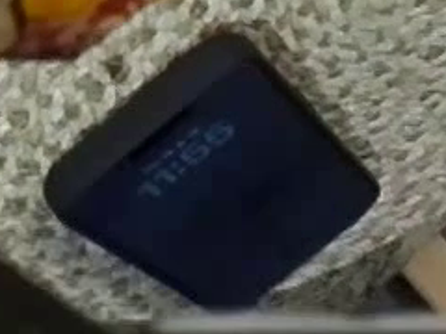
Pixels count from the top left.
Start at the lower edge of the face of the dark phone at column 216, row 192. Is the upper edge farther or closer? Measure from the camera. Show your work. Normal (right, down, forward): (0.53, 0.71, -0.47)
Result: closer
